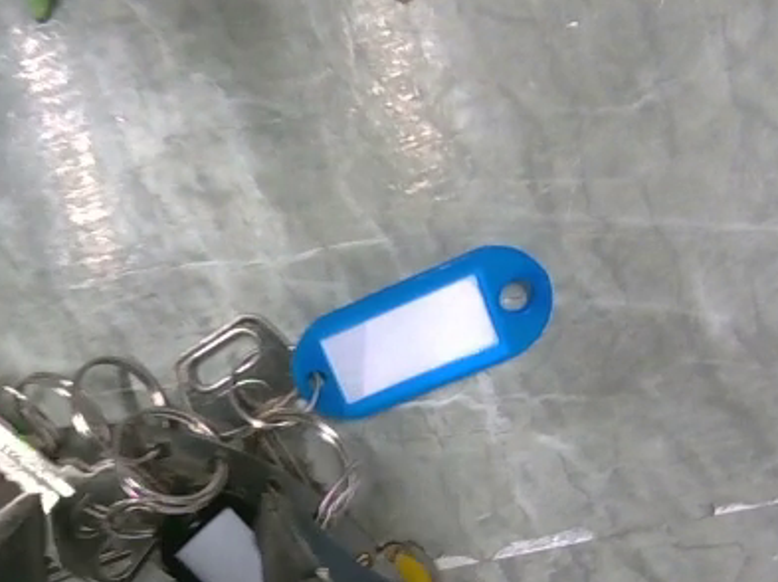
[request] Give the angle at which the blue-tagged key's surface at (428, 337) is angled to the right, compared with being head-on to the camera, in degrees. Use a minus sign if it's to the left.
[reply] 9
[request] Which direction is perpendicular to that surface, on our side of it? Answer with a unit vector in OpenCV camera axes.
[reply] x=0.11, y=0.05, z=-0.99
